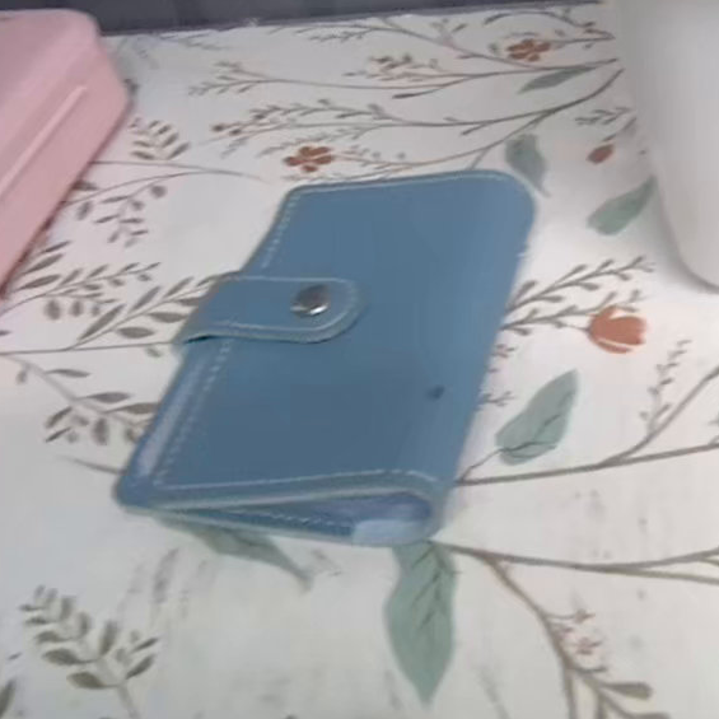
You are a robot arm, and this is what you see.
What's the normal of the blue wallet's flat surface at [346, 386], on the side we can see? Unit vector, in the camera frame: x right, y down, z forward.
(-0.32, -0.70, -0.63)
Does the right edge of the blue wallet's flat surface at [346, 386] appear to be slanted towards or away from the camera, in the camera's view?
towards
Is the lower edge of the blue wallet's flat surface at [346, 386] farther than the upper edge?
no
